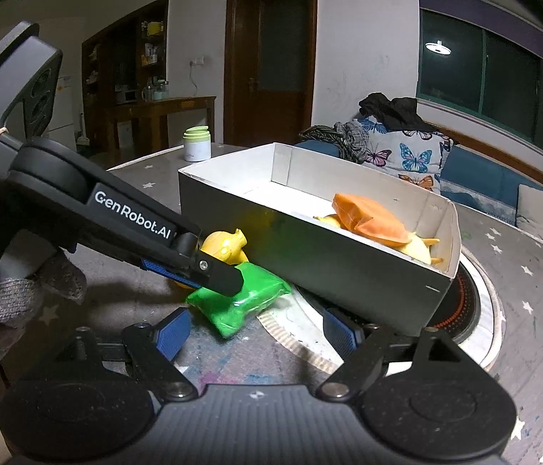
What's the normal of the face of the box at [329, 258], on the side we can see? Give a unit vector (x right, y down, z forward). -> [-0.56, 0.41, -0.72]
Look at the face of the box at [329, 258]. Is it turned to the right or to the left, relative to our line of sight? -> Left
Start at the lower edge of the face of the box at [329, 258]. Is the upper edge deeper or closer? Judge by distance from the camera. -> Closer
